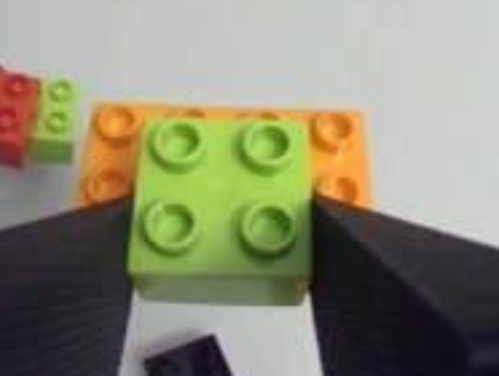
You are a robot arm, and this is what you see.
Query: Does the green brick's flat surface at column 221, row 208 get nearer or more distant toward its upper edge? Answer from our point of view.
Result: more distant
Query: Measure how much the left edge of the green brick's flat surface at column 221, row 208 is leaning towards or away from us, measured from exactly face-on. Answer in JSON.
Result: {"direction": "away", "degrees": 2}
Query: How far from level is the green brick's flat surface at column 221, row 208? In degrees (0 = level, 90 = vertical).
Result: 6 degrees
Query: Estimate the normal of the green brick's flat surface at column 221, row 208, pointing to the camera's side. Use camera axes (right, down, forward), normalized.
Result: (0.00, -0.33, -0.94)
